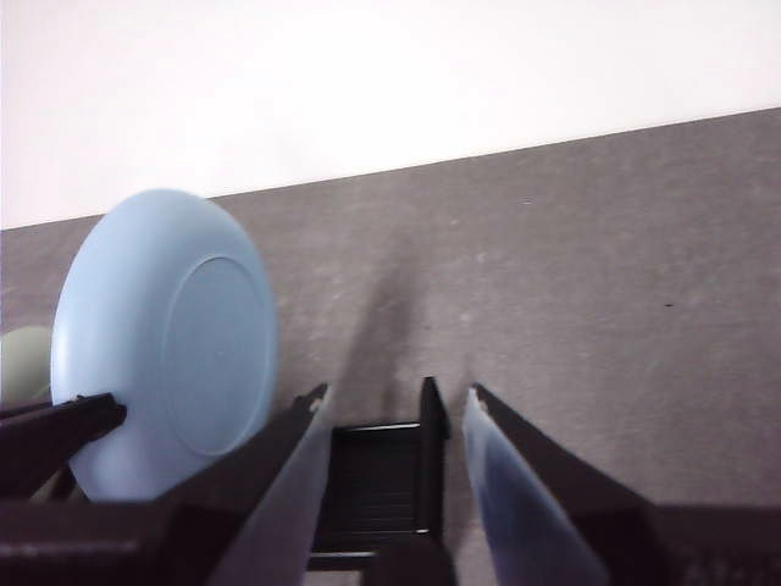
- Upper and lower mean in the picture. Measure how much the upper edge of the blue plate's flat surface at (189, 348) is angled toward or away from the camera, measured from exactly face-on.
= Away from the camera by 4°
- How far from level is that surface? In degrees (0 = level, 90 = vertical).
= 85°
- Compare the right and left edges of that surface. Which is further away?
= The right edge
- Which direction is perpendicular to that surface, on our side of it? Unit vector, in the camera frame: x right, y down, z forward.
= [0.93, -0.09, -0.35]
